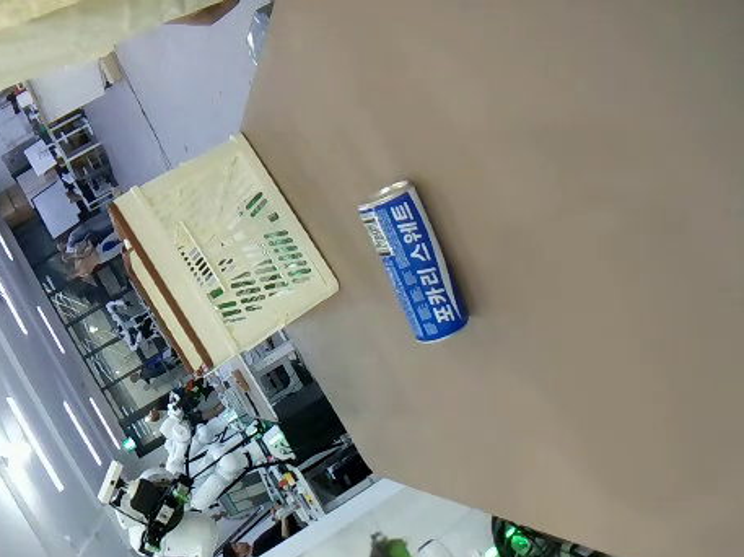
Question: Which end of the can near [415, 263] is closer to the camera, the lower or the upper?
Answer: The upper end.

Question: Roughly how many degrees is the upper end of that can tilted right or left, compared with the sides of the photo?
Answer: Left by 22°.

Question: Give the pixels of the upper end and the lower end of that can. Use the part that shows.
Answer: [383, 189] and [444, 338]

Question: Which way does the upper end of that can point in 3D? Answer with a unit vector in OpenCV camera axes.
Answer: (-0.38, -0.89, -0.25)

